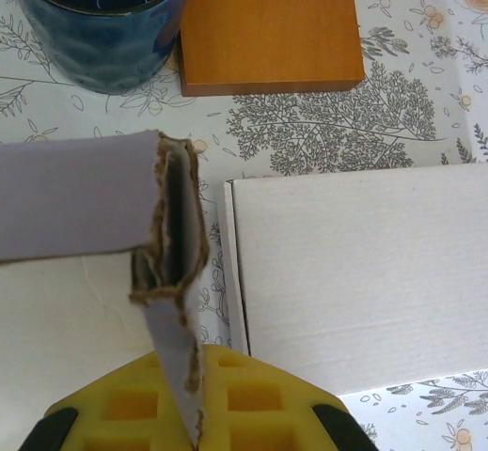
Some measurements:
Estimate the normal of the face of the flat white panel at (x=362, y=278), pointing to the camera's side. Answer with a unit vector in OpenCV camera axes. (0.29, -0.07, -0.95)
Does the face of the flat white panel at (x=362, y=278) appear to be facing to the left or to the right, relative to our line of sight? to the right
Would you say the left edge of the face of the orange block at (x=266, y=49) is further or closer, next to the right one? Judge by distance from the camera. closer
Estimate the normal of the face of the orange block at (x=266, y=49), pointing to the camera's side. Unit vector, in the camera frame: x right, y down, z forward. (0.30, -0.04, -0.95)
